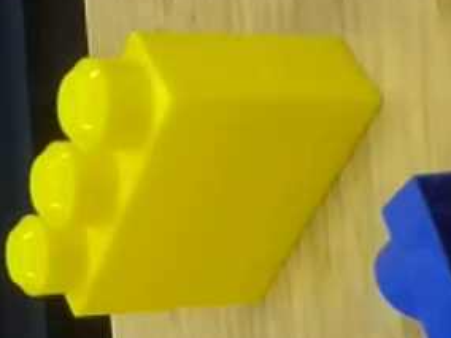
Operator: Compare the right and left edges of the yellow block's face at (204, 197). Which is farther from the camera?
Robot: right
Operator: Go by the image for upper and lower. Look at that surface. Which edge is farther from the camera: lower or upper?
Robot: lower
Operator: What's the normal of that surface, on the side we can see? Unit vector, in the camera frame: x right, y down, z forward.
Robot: x=0.42, y=0.67, z=-0.61
